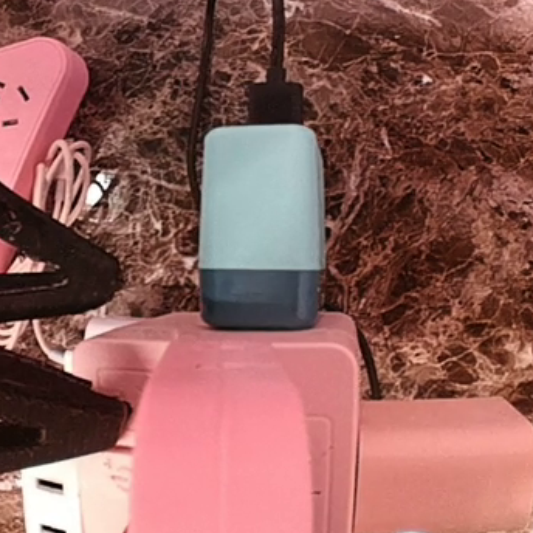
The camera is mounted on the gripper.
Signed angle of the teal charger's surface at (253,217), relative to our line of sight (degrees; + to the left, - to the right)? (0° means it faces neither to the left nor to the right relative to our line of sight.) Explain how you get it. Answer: Normal (right, down, forward): [-0.08, -0.05, -1.00]
Result: 6
